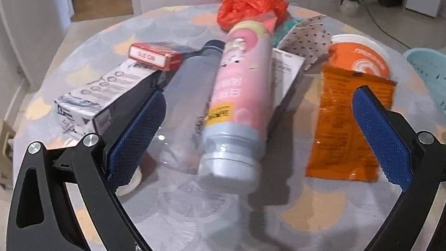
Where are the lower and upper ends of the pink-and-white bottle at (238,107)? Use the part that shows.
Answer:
(224,192) and (254,20)
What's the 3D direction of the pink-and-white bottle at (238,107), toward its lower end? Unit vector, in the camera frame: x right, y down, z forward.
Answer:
x=-0.19, y=0.86, z=-0.48
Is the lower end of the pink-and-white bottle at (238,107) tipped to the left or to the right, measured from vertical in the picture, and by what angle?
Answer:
To the left by 10°.
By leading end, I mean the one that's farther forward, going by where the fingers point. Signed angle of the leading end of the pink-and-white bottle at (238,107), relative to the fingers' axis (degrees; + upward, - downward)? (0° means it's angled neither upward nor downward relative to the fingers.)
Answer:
20
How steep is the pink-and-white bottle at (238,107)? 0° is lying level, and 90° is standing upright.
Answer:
5°.
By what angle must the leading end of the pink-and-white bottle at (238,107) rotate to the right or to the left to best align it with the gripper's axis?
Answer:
Turn it to the left by 6°.
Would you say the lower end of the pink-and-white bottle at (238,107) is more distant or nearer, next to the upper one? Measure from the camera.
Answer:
Nearer.
